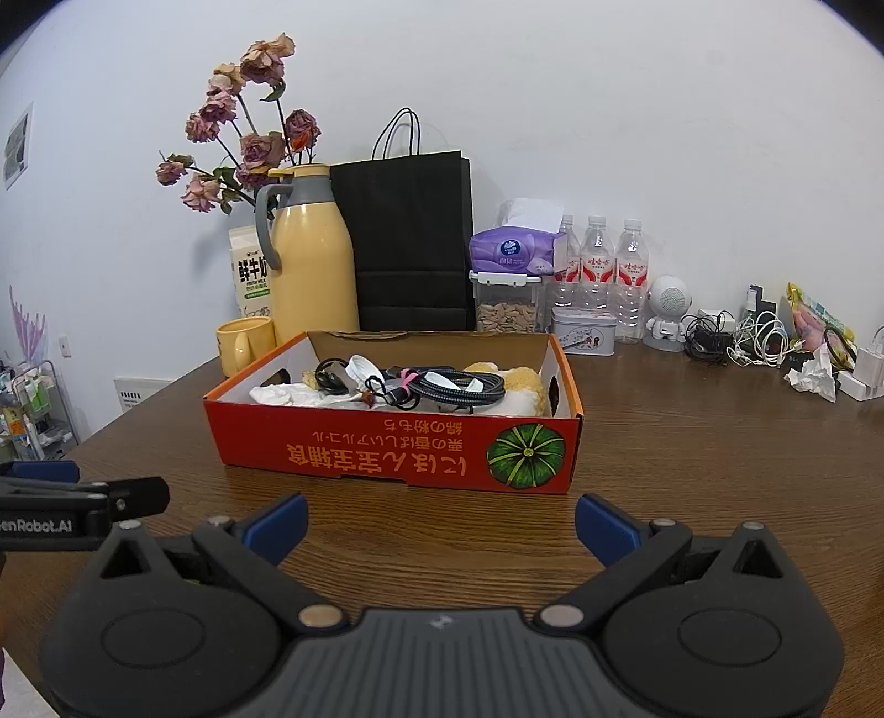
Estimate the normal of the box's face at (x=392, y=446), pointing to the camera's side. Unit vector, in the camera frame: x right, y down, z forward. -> x=-0.15, y=0.37, z=-0.92
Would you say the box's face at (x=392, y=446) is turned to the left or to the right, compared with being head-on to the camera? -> Left
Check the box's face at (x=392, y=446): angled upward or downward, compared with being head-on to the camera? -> Down
